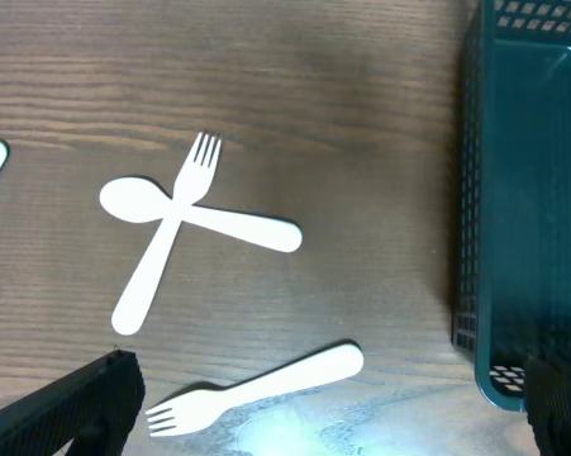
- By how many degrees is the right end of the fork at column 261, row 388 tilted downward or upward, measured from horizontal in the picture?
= up by 19°
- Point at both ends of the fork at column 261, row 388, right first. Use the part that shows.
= column 362, row 354 and column 148, row 426
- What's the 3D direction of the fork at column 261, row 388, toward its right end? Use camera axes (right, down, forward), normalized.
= x=0.95, y=-0.30, z=-0.02
